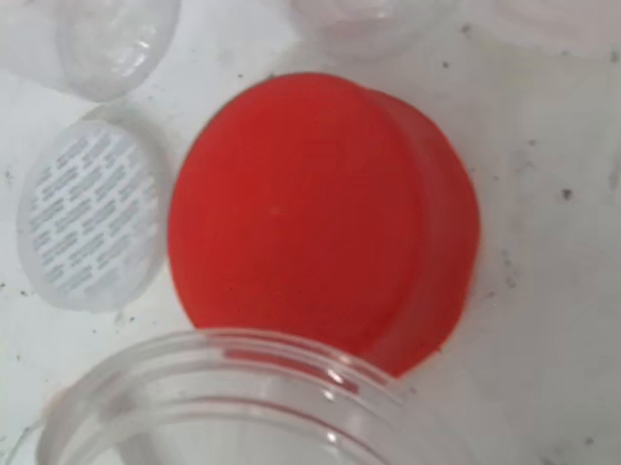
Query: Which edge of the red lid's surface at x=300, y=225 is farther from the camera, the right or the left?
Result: the left edge
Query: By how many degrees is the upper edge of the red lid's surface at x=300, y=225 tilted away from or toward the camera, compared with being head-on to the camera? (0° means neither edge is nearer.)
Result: 9 degrees away from the camera
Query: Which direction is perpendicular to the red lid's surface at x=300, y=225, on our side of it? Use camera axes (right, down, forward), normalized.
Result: (-0.47, -0.12, -0.87)
